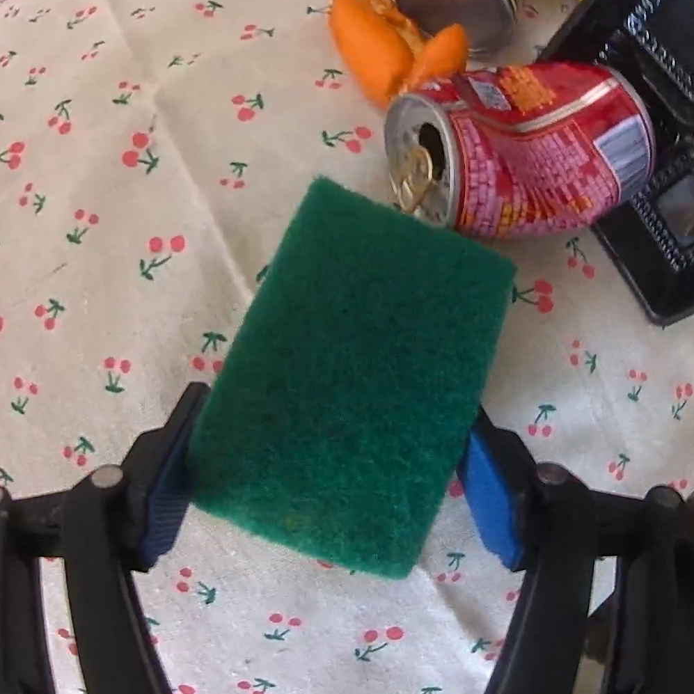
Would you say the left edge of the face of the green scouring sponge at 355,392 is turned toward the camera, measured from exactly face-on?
Yes

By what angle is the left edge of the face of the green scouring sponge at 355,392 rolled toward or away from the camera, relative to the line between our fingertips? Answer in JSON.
{"direction": "toward", "degrees": 3}

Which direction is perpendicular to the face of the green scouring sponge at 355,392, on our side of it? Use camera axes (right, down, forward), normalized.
x=0.12, y=-0.13, z=-0.98

